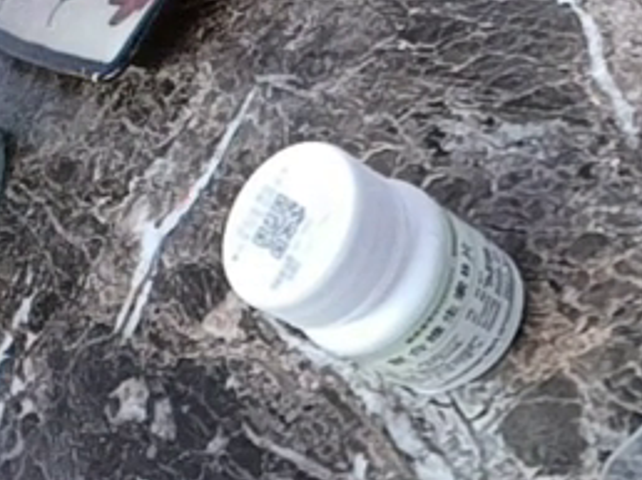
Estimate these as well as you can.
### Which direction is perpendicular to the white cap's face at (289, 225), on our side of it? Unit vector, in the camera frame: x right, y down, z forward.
[-0.60, -0.33, -0.73]

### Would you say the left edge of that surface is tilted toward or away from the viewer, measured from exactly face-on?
away

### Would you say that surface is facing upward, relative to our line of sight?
yep

